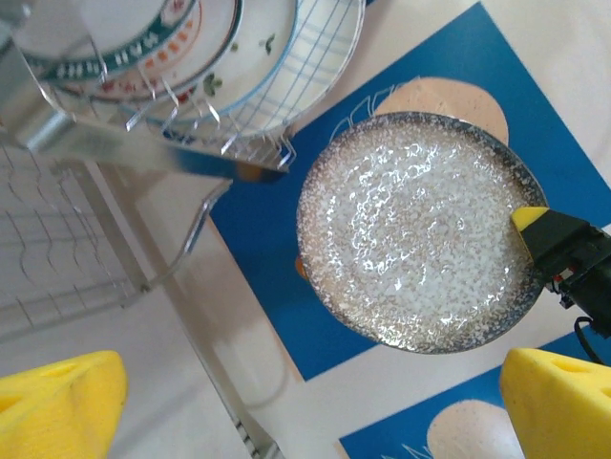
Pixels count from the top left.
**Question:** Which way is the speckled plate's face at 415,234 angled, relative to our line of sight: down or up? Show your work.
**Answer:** Normal (right, down, forward): x=-0.09, y=-0.30, z=-0.95
Result: up

